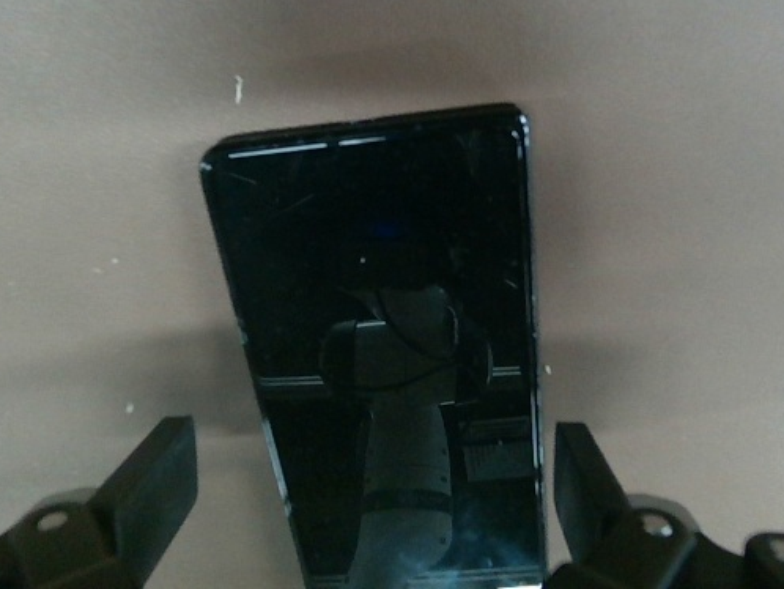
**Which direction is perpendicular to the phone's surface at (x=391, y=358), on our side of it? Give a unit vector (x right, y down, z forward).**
x=-0.02, y=0.45, z=-0.89

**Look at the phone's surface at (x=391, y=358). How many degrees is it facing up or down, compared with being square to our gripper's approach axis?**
Down by 13 degrees.

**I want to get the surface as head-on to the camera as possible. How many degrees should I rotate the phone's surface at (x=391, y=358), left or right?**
Turn it right by 1 degree.

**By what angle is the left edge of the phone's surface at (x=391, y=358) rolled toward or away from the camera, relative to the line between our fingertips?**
Toward the camera by 1 degree.

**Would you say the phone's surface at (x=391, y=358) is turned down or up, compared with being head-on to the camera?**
Down.

